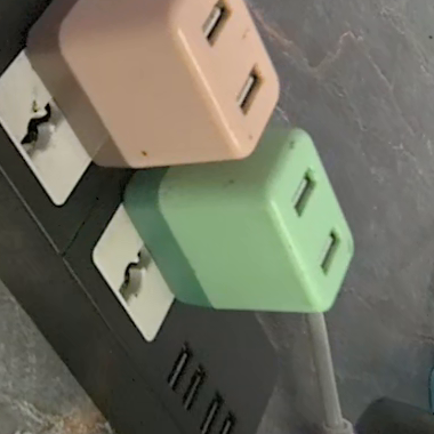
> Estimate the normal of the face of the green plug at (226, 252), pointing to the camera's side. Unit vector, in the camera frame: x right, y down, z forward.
(-0.41, 0.69, -0.60)
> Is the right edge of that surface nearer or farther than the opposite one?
nearer
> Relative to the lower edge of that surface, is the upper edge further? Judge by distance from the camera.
nope
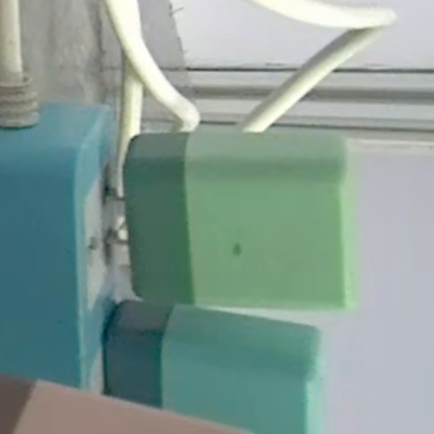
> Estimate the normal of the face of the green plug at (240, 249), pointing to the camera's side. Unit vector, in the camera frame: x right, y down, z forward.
(-0.06, 0.40, -0.91)
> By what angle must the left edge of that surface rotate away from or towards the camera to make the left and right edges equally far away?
turn it towards the camera by 3 deg
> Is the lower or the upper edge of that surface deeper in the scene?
the lower edge
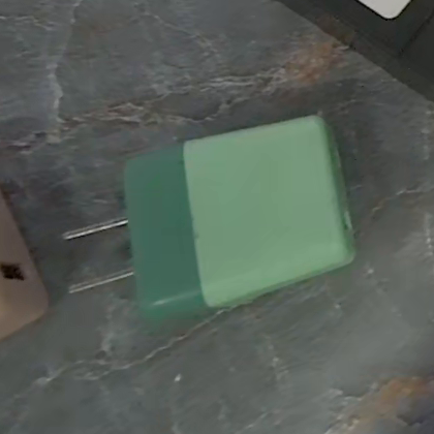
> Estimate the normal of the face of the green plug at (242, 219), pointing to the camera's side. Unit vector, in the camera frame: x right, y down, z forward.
(-0.23, -0.09, -0.97)
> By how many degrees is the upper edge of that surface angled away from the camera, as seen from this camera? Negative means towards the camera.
5
